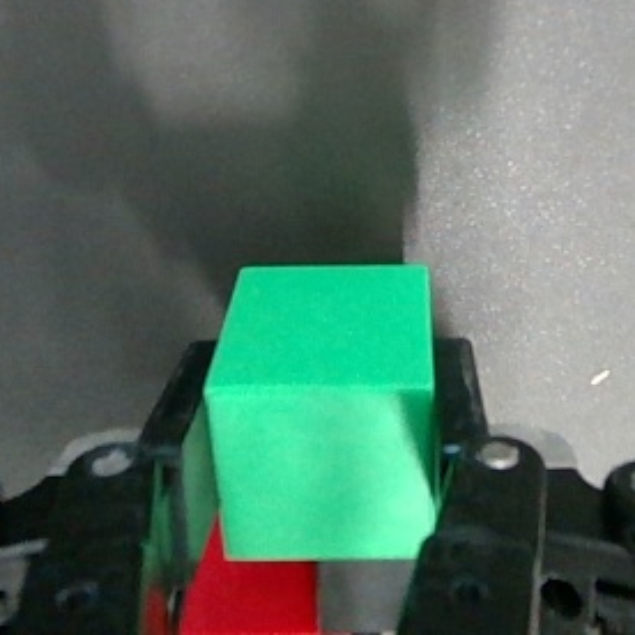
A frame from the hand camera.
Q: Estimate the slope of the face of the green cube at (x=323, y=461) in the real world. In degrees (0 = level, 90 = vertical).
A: 10 deg
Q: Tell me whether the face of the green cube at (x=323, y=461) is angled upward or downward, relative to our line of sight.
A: down
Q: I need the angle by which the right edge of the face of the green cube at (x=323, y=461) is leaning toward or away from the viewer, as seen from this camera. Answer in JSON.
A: {"direction": "toward", "degrees": 4}
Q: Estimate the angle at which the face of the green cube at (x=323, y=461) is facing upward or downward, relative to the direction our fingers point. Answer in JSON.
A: {"direction": "down", "degrees": 11}
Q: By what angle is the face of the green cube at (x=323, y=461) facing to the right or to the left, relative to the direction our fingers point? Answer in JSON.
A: {"direction": "none", "degrees": 0}
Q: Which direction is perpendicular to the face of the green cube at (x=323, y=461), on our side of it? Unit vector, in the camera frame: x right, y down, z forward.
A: [-0.07, 0.50, -0.86]
